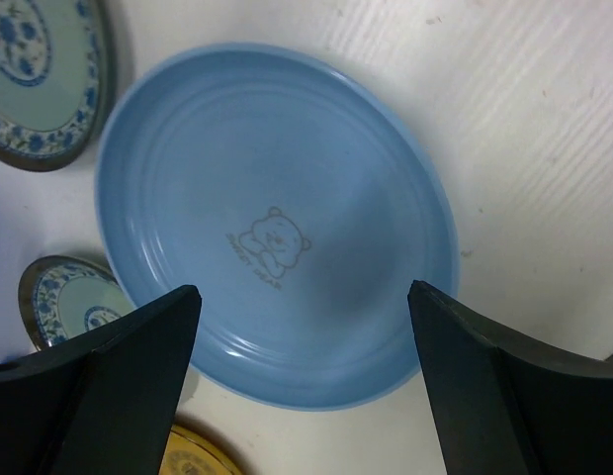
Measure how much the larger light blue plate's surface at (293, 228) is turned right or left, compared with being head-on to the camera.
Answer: Left by 24°.
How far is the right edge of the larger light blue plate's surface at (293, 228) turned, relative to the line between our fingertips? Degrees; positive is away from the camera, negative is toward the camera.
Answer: -19
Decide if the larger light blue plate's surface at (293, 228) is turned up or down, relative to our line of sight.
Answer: Down.
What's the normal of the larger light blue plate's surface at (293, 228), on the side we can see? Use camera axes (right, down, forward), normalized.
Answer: (-0.35, 0.37, -0.86)
